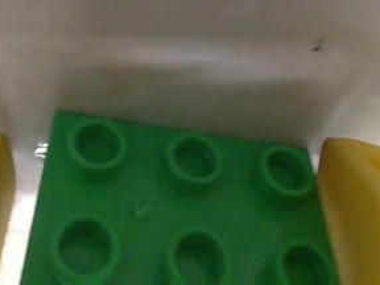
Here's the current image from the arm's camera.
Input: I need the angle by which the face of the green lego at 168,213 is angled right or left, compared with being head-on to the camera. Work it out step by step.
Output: Normal (right, down, forward): [0.24, -0.49, -0.84]
Result: Right by 13°.
